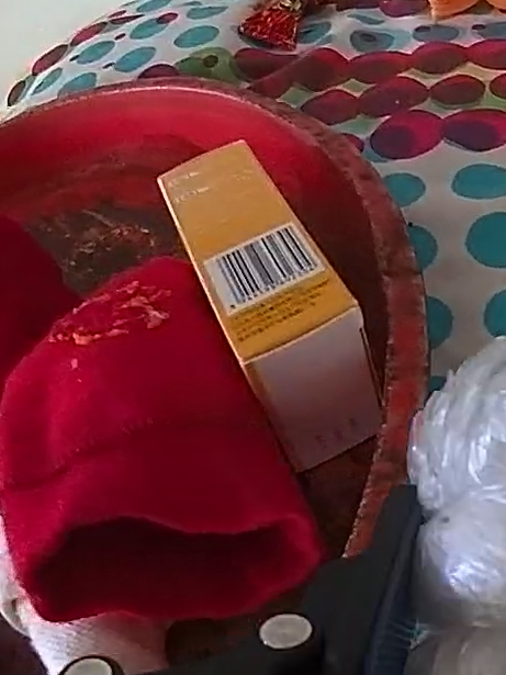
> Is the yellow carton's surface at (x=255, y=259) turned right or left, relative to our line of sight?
left
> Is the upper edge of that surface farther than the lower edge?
yes
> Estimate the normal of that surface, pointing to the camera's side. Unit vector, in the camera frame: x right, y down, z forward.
x=-0.28, y=-0.63, z=-0.72
